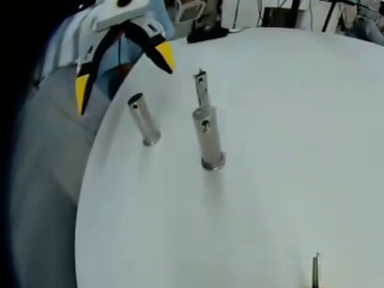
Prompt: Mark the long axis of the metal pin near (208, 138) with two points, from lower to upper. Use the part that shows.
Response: (215, 169) and (203, 107)

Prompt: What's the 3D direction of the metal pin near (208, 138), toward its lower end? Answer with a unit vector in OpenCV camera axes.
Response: [0.24, 0.67, 0.70]

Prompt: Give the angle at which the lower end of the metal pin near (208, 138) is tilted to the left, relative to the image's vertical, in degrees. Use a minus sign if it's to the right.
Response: -11

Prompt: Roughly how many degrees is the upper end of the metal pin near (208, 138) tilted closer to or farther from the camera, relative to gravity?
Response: 1° closer

